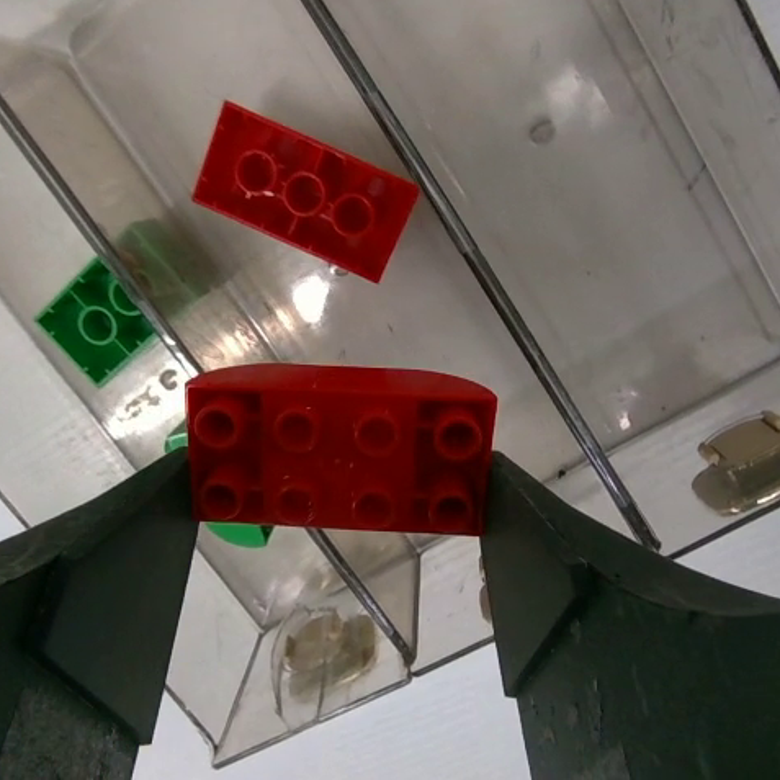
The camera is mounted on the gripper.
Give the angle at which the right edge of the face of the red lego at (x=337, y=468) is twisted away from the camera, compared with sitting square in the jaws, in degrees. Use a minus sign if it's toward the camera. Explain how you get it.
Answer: Normal (right, down, forward): (-0.05, 0.26, -0.96)
Line between the fingertips: (1.00, 0.00, 0.03)
Result: -5
